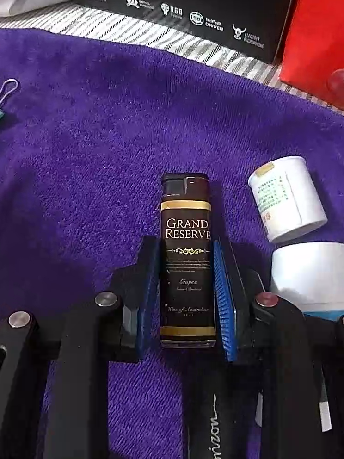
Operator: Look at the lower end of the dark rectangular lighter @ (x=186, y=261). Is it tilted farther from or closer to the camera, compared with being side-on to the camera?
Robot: closer
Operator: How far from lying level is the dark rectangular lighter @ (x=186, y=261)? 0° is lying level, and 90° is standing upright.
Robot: 1°
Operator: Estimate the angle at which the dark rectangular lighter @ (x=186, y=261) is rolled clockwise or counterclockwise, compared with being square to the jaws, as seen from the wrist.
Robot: CCW by 1°
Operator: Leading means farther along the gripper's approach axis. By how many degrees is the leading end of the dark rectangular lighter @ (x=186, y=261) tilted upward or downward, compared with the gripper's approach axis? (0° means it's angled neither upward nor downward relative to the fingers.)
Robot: up by 48°
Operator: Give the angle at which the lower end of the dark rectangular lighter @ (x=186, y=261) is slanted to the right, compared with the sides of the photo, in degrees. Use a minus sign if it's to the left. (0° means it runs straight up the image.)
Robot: 1
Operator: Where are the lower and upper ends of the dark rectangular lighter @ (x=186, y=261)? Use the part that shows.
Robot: (x=187, y=349) and (x=185, y=172)
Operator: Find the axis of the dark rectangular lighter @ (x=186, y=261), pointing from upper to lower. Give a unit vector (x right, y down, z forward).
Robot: [-0.01, 0.96, -0.27]
